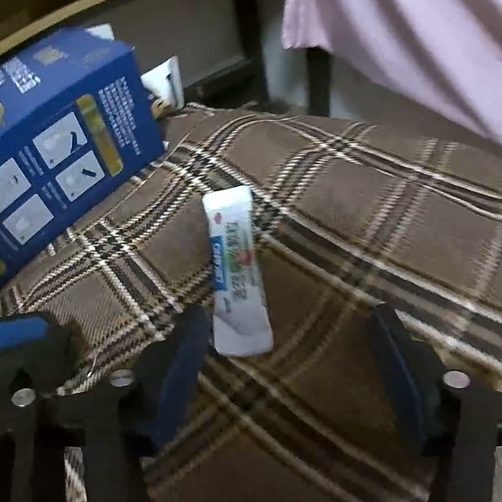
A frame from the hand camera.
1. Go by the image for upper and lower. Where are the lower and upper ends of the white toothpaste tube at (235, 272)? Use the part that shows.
(247, 357) and (225, 187)
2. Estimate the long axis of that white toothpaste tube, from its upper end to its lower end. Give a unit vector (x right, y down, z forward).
(0.13, 0.86, -0.49)
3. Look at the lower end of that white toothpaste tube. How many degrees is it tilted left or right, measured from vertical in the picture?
right by 7°
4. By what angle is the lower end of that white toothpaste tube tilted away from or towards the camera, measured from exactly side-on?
towards by 28°
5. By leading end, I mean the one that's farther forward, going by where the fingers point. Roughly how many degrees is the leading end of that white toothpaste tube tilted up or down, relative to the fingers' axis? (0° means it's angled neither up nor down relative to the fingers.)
up by 41°
